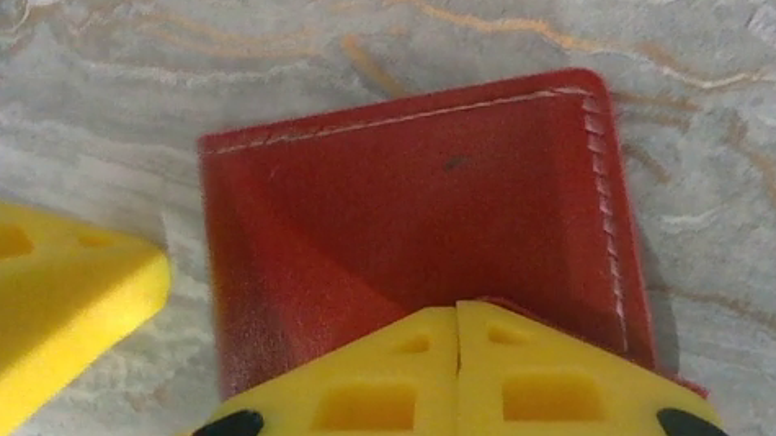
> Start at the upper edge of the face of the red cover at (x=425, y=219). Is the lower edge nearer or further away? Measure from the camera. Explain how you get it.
Normal (right, down, forward): [-0.42, 0.17, -0.89]
Result: further away
